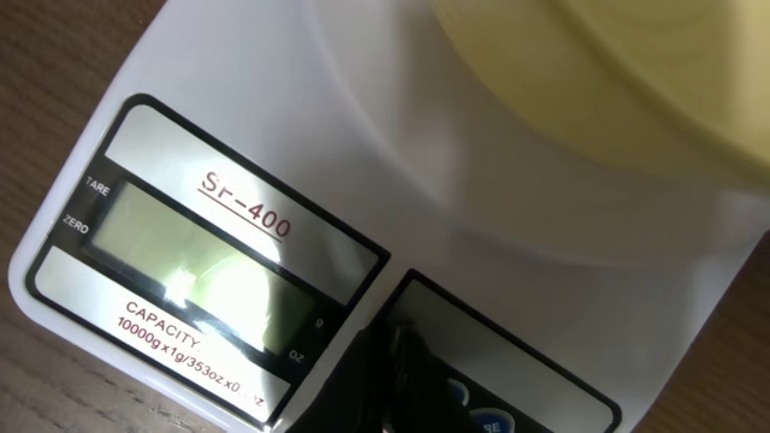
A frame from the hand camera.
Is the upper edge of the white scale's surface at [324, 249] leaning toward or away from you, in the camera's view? toward
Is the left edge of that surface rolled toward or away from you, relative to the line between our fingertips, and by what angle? toward by 2°
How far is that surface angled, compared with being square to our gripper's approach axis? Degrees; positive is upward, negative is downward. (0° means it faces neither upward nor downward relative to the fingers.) 18
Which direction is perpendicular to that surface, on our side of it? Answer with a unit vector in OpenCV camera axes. (0.03, 0.14, -0.99)
